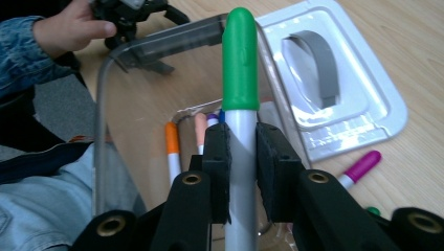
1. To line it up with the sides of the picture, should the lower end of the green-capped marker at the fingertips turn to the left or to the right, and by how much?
turn it to the right by 1°
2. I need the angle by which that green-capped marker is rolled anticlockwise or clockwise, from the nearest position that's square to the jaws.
clockwise by 2°
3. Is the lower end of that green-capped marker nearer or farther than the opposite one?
nearer
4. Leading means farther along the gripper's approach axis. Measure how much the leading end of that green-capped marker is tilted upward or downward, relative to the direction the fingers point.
upward by 65°
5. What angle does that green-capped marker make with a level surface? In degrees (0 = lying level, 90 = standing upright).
13°
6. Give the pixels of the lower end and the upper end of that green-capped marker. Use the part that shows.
(239,110) and (241,7)
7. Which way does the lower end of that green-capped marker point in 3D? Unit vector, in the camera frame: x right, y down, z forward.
(-0.03, 0.99, -0.12)
